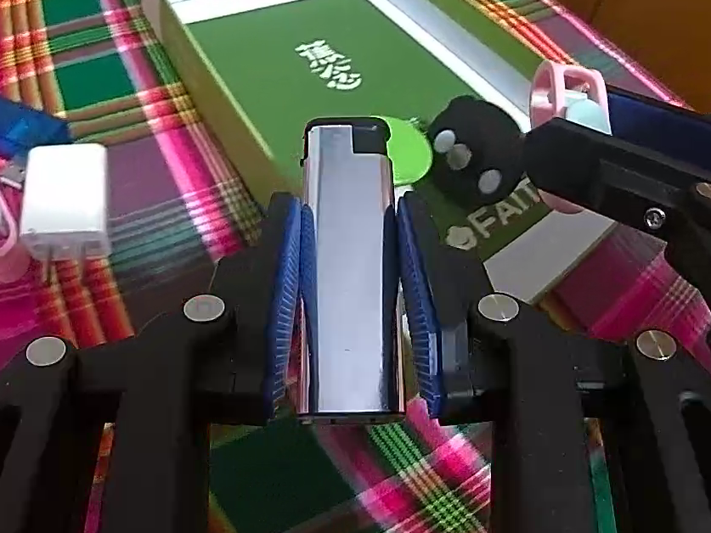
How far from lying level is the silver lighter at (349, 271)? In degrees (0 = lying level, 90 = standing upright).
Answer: 4°
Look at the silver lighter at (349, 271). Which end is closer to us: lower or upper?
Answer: lower
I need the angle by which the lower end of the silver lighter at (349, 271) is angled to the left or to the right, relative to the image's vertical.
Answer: 0°
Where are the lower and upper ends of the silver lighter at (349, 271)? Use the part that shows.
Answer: (349, 421) and (349, 118)
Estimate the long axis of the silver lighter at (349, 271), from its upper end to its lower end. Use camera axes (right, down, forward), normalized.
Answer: x=0.01, y=0.90, z=-0.44
